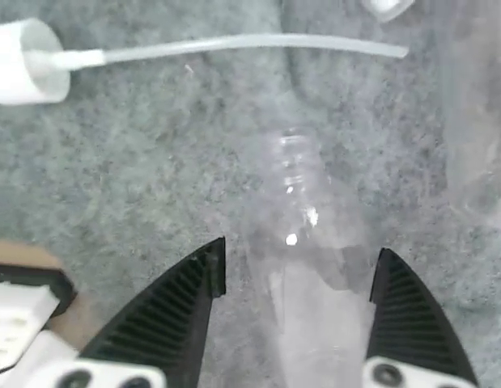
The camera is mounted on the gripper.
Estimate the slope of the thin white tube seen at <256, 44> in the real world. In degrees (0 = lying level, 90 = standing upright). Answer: 1°
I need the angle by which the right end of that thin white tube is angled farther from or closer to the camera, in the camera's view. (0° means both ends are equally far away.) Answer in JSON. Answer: {"direction": "farther", "degrees": 3}
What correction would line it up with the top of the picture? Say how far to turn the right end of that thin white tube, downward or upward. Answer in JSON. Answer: {"turn": "down", "degrees": 2}
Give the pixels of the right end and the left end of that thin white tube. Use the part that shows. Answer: <409, 40> and <102, 48>
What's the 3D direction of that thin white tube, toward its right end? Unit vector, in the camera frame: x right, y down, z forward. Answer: x=1.00, y=-0.05, z=0.01
